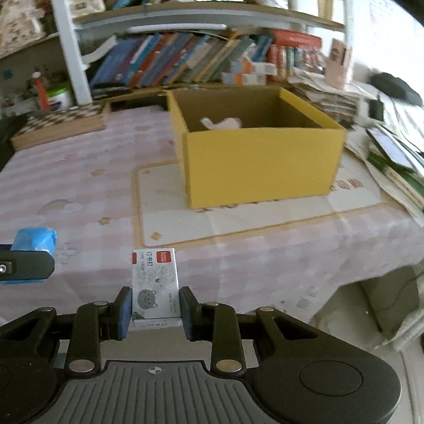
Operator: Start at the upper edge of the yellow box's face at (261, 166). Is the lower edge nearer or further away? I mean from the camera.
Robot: further away
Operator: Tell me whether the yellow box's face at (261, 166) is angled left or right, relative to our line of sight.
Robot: right
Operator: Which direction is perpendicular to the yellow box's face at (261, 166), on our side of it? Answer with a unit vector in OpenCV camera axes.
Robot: x=0.21, y=0.67, z=-0.71
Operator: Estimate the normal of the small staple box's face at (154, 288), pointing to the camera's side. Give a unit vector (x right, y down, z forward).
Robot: x=0.15, y=-0.72, z=-0.68
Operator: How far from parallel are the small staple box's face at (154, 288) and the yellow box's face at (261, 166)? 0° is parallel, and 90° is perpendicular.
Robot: 89°
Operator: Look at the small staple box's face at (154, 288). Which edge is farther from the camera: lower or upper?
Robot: the upper edge
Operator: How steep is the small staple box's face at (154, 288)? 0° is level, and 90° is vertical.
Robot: 7°
